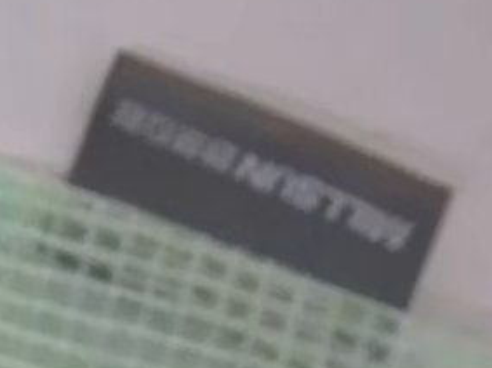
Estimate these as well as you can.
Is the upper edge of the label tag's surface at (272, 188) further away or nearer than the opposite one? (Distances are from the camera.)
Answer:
Further away.
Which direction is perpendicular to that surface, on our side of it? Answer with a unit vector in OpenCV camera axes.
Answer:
[0.16, -0.44, -0.88]
